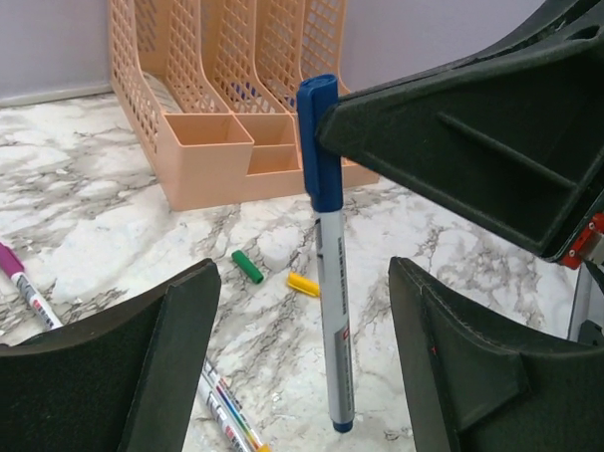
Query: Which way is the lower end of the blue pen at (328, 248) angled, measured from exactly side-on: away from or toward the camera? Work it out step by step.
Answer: Ends: lower (348, 432); upper (309, 76)
Axis, upper to lower (right, down, forward): x=0.12, y=0.93, z=0.36
Result: Away from the camera.
